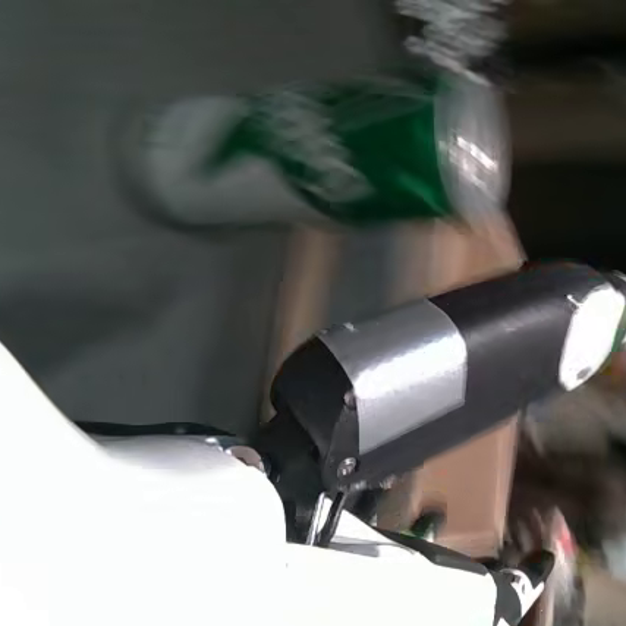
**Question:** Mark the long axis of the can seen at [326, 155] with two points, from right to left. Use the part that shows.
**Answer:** [509, 147] and [127, 166]

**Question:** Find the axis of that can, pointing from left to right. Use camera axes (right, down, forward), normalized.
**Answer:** [0.82, 0.06, -0.56]

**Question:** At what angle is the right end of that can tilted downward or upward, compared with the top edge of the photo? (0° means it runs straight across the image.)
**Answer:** up by 3 deg

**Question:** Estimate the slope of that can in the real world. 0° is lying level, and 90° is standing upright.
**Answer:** 85 deg

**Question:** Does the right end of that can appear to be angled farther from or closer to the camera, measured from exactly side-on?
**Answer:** closer

